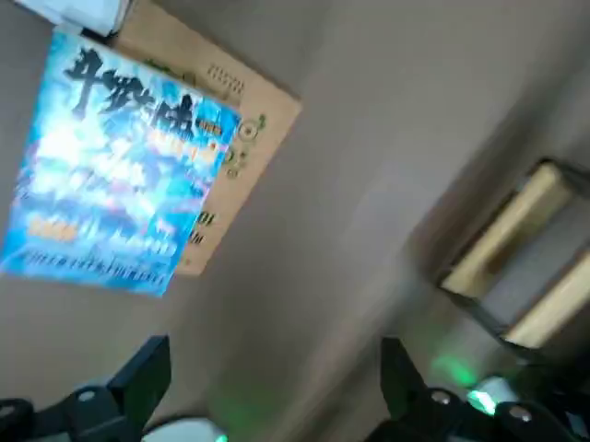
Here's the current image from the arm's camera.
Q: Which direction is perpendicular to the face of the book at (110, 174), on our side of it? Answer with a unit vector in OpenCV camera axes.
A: [0.33, 0.50, -0.80]
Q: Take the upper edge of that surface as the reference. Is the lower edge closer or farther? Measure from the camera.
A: Farther
